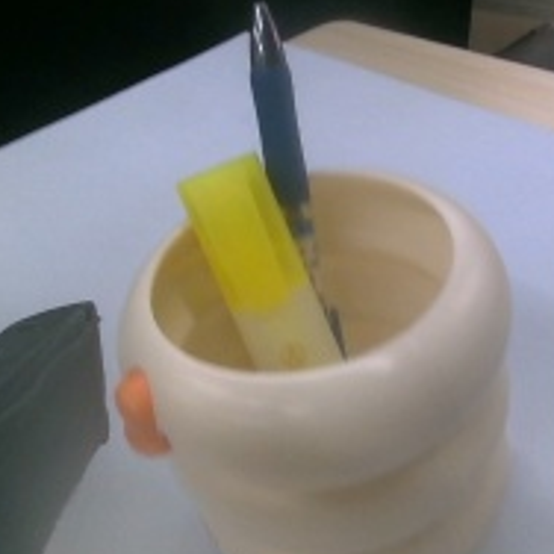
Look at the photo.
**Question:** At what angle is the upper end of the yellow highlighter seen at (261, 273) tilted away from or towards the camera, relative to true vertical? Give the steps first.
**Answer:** Ends: upper (217, 167); lower (304, 376)
Axis, lower to upper (right, down, forward): [-0.37, -0.90, -0.25]
Up: [-0.22, -0.74, -0.63]
Result: 25° away from the camera

